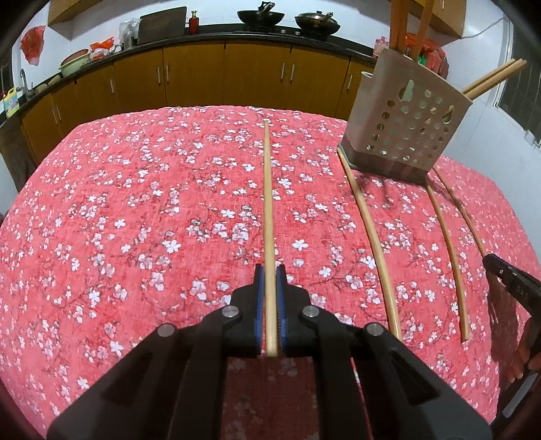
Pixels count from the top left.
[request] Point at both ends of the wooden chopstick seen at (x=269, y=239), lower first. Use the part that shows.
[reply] (x=272, y=357) and (x=265, y=120)
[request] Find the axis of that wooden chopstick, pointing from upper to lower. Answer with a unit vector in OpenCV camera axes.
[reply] [0.03, 0.71, -0.70]
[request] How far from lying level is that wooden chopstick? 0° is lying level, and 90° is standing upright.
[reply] 6°.
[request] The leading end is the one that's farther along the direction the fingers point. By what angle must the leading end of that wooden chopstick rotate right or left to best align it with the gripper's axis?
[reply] Turn it 1° right.
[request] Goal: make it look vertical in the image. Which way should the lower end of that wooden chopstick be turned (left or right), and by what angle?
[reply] Turn it 2° left.
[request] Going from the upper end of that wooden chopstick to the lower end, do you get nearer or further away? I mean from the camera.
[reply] Nearer.
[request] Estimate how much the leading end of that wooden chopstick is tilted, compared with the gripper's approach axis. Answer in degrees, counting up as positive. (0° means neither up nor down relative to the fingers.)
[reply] 30
